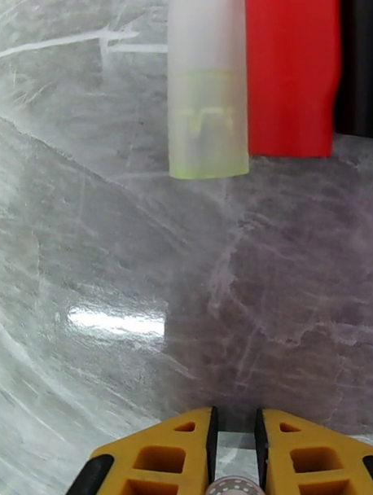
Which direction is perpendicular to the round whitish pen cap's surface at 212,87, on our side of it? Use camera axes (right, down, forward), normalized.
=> x=-0.28, y=0.28, z=-0.92
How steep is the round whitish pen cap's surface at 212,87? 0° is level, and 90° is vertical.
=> 3 deg
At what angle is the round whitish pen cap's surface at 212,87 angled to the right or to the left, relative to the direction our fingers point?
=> left by 8 deg
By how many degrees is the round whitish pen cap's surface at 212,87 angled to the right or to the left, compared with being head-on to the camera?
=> left by 12 deg
